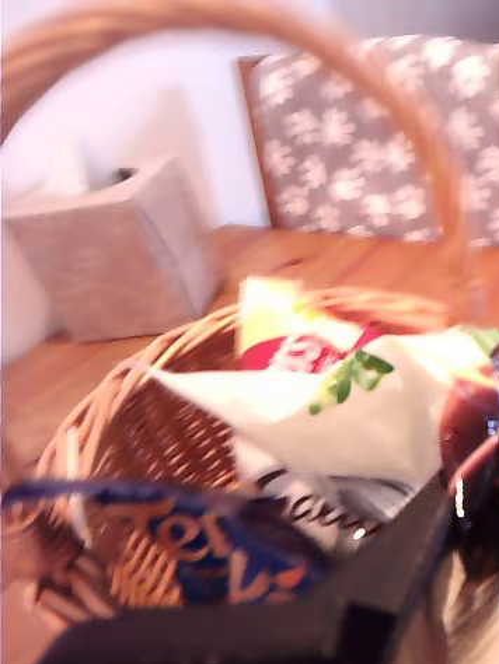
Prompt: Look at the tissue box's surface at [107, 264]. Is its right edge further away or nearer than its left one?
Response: nearer

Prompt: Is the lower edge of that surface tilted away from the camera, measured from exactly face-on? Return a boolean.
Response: true

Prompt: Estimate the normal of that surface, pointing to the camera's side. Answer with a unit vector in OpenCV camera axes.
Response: [-0.25, 0.58, -0.78]

